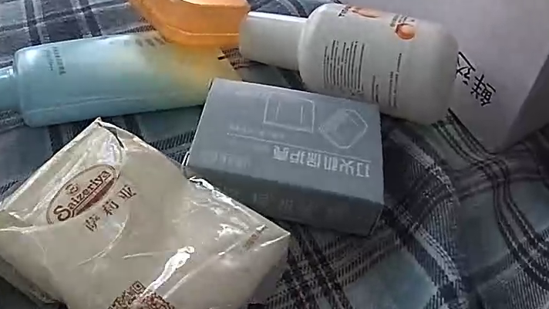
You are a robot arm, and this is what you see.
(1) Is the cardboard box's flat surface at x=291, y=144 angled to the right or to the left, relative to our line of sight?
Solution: right
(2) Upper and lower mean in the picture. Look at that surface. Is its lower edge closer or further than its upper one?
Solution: closer
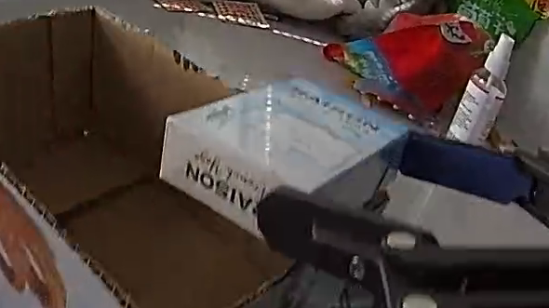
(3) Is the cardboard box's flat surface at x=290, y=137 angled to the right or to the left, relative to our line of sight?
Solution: right
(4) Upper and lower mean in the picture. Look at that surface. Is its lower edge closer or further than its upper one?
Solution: closer
